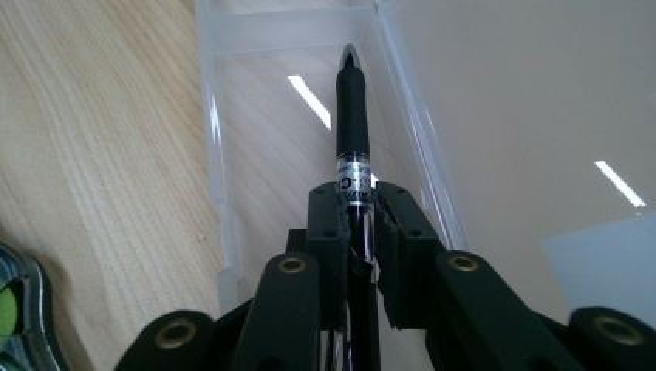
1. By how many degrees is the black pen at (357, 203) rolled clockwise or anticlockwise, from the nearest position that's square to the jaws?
Anticlockwise by 3 degrees
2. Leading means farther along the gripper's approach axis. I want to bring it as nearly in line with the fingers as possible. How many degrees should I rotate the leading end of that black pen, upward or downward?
Turn it down by 49 degrees
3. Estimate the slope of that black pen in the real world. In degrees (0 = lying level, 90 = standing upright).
3 degrees
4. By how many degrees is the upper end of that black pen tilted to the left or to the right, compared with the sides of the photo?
Left by 4 degrees
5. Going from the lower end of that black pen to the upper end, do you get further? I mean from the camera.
Yes
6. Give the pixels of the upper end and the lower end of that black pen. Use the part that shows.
(346, 45) and (369, 370)
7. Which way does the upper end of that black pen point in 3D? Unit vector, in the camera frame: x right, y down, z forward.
x=-0.03, y=-0.92, z=0.39
